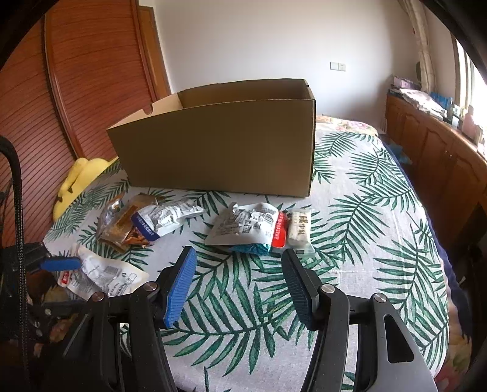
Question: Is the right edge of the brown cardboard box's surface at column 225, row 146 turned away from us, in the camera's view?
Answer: No

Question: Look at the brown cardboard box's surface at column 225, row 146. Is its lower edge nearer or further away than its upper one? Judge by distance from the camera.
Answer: Further away

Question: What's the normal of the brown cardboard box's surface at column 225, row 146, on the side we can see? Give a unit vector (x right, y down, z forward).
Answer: (-0.24, 0.68, -0.69)

